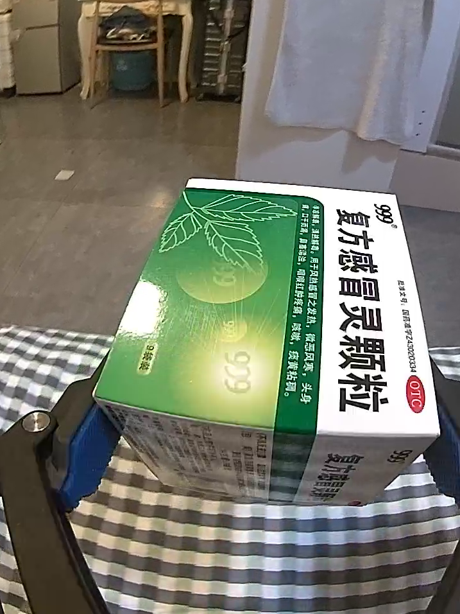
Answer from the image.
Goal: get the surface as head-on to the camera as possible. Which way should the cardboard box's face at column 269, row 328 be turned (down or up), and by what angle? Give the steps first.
Normal (right, down, forward): [-0.02, -0.60, -0.80]
Result: turn it down by 34 degrees
